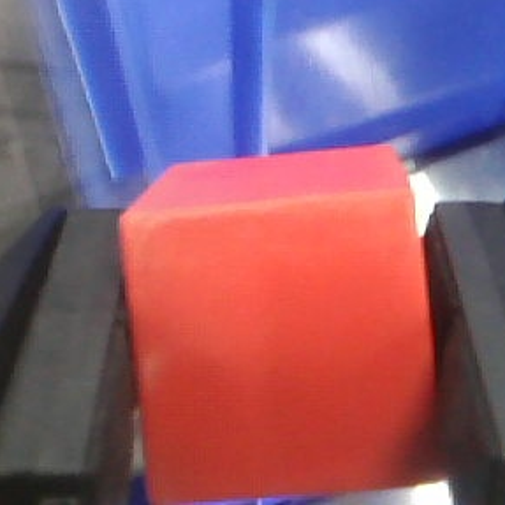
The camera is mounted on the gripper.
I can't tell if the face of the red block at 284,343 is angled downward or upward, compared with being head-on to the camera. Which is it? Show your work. Normal (right, down, forward): [-0.01, 0.29, -0.96]
Result: Down.
